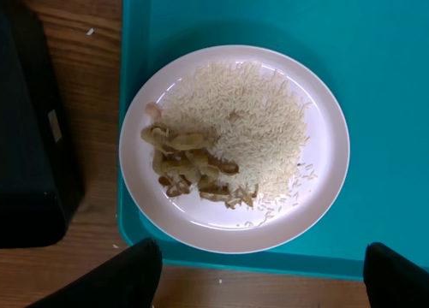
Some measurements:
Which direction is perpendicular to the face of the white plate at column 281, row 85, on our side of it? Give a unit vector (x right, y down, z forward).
[-0.05, 0.41, -0.91]
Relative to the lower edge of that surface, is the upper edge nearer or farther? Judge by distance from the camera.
Nearer
